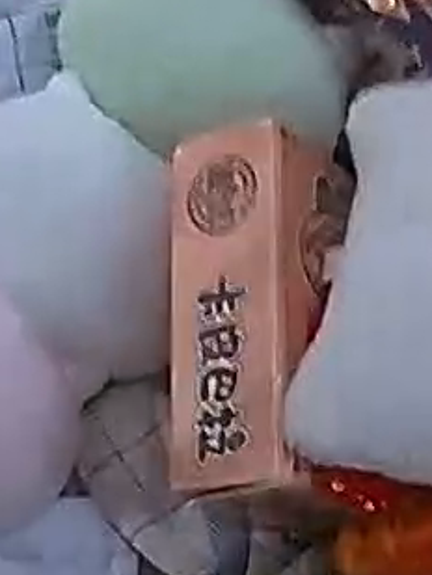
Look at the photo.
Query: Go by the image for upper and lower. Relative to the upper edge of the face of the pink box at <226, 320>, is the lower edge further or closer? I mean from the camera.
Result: closer
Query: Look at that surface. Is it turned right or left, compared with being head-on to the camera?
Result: left
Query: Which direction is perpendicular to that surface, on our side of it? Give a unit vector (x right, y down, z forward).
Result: [-0.50, -0.29, -0.82]
